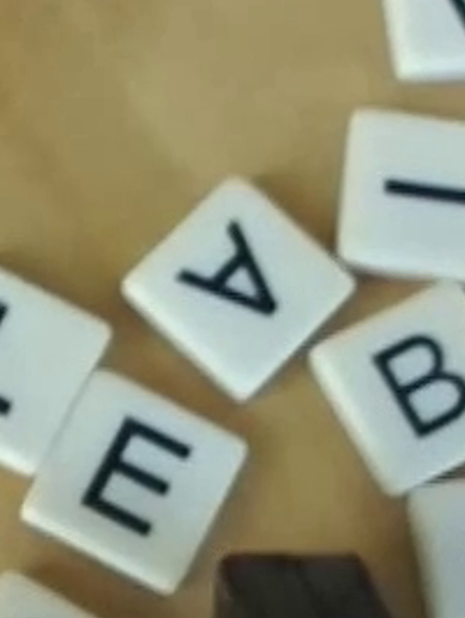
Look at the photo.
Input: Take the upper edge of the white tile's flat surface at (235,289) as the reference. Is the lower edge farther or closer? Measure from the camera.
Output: closer
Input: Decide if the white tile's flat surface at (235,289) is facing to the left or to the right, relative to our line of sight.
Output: right
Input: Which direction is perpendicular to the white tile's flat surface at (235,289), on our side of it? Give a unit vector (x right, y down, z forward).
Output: [0.18, -0.28, -0.94]
